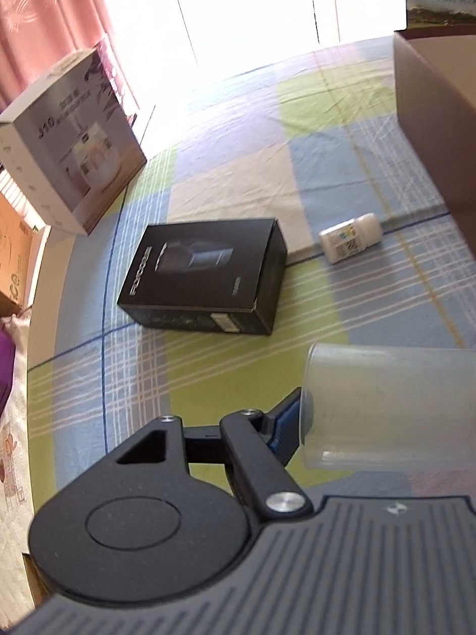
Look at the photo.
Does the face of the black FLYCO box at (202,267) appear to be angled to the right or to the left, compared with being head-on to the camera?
left
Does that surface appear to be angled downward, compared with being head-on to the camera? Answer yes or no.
no
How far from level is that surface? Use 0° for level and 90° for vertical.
3°
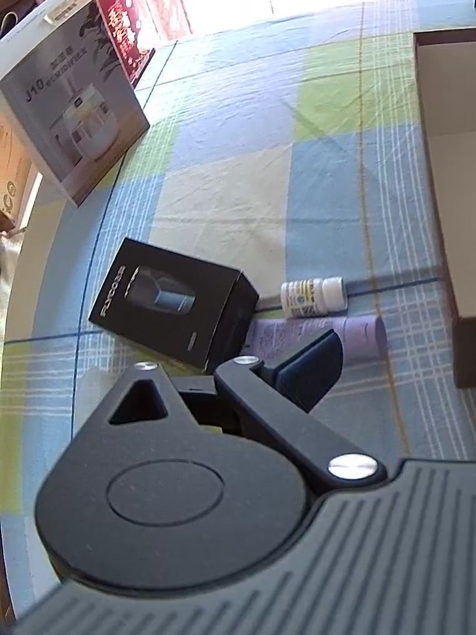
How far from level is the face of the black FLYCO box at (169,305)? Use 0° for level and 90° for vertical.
3°
